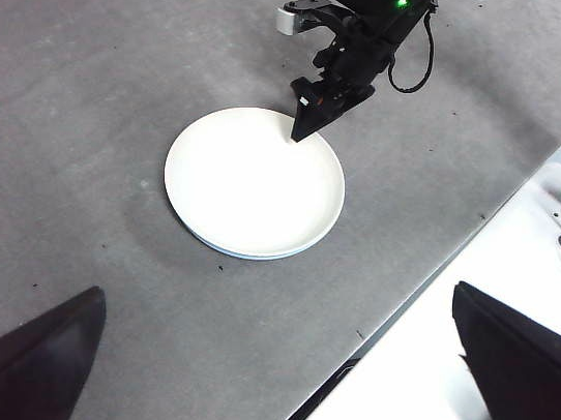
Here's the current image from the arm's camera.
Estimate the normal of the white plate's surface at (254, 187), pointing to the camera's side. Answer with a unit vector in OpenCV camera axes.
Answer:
x=0.12, y=-0.43, z=-0.90
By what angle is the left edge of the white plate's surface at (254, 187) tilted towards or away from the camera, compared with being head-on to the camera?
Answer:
Towards by 4°.
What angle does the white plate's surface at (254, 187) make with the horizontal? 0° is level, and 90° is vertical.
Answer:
3°.
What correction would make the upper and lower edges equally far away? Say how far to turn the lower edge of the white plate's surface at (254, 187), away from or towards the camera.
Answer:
Turn it away from the camera by 28°.
